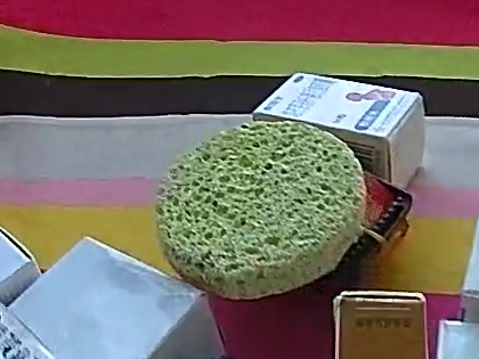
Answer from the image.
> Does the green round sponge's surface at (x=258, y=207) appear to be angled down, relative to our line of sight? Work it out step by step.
Normal (right, down, forward): [-0.20, -0.71, -0.68]
Result: Nope.
